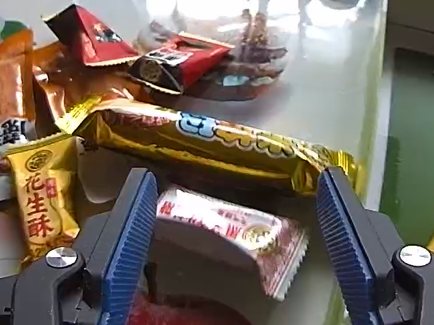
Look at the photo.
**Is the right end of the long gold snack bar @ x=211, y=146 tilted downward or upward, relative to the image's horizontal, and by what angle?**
12° down

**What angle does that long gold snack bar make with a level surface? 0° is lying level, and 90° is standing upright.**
4°

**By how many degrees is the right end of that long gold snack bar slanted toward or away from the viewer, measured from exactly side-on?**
7° toward

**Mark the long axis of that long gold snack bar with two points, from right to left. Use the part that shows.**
x=354, y=174 and x=69, y=112

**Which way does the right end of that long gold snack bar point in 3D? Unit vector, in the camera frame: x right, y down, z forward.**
x=0.97, y=0.21, z=-0.09

